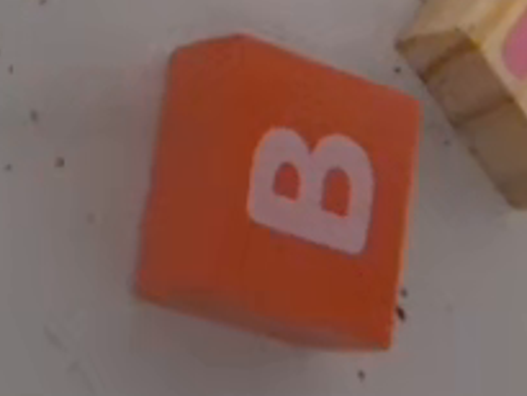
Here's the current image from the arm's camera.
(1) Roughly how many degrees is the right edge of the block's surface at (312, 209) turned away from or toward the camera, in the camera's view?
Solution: 38° away.
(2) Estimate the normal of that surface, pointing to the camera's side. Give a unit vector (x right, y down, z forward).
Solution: [0.59, -0.09, -0.80]
